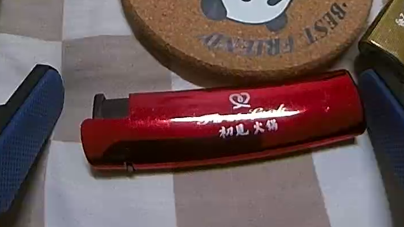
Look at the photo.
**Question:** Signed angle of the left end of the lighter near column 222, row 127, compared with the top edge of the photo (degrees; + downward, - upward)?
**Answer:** 6

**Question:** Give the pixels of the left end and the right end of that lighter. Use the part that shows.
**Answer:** column 80, row 133 and column 363, row 104

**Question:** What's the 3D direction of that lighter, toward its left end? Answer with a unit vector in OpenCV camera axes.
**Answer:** x=-1.00, y=0.08, z=-0.04

